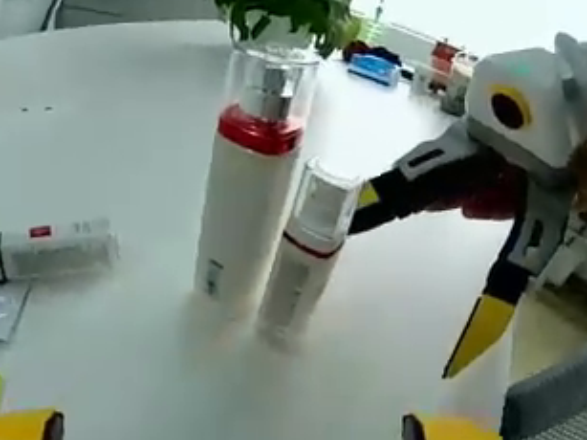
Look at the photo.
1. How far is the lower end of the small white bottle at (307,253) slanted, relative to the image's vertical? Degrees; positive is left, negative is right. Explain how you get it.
Ends: lower (277,338); upper (335,167)
Result: 19
